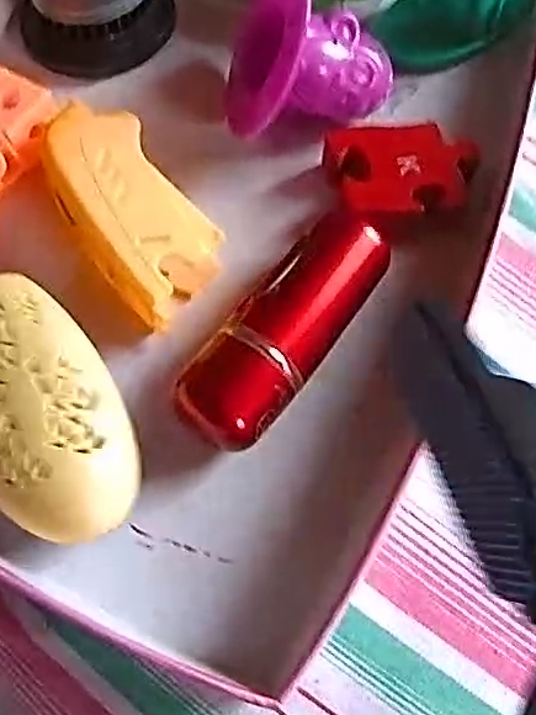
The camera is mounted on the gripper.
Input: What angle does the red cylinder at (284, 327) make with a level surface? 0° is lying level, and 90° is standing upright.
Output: 5°
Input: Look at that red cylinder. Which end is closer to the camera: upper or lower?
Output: lower
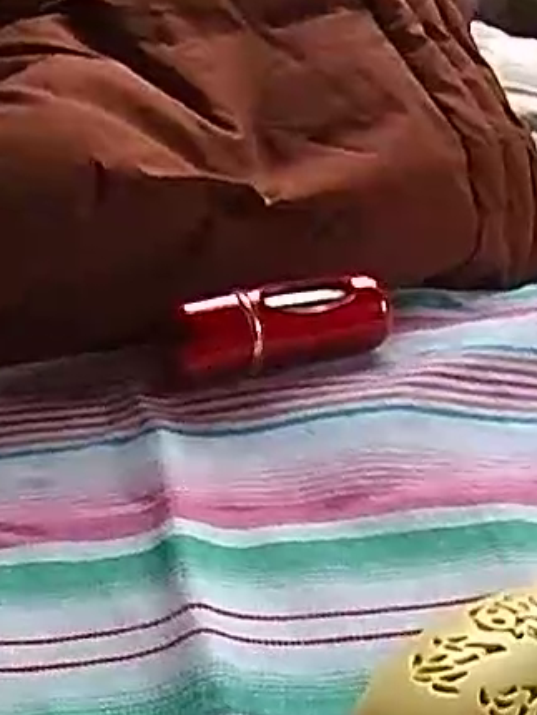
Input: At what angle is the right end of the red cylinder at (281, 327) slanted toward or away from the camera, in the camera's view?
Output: away by 29°
